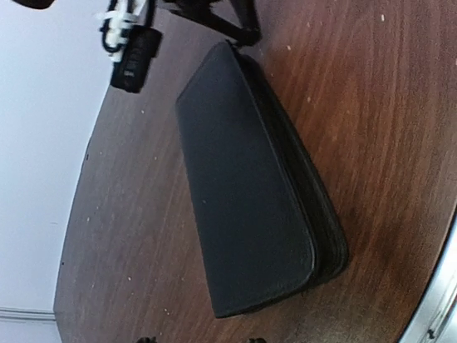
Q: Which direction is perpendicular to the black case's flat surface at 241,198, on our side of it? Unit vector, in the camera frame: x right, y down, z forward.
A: (-0.76, -0.21, -0.61)
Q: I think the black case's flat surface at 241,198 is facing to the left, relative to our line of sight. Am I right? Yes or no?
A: yes
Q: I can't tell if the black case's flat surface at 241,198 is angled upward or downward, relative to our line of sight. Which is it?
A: up
